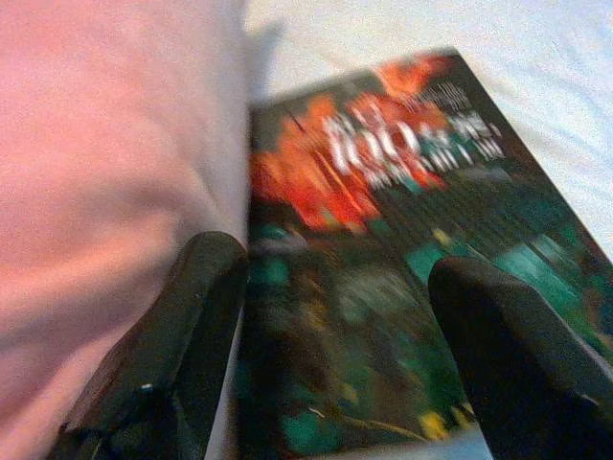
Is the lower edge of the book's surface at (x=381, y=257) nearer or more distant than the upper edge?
nearer
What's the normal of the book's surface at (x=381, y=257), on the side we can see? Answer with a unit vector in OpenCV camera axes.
x=-0.19, y=-0.58, z=-0.79
